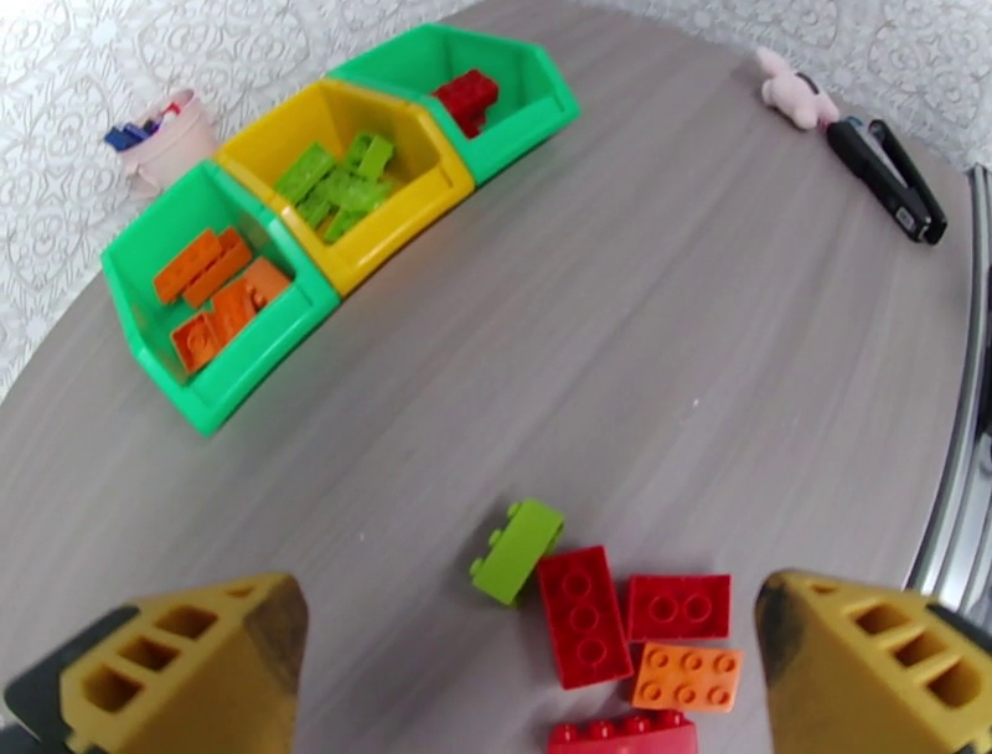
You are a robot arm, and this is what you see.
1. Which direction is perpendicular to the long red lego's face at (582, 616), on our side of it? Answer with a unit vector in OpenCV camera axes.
x=-0.16, y=-0.48, z=-0.86
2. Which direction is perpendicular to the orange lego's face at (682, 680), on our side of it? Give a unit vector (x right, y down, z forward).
x=-0.14, y=-0.47, z=-0.87
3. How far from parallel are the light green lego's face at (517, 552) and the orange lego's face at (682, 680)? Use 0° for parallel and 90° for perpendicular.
2°.
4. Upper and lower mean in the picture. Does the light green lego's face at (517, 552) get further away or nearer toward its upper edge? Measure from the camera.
Further away.
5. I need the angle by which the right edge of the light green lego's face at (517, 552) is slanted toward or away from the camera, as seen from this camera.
4° toward the camera.
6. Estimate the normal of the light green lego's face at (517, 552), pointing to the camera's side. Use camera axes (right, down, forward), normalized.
x=-0.11, y=-0.48, z=-0.87
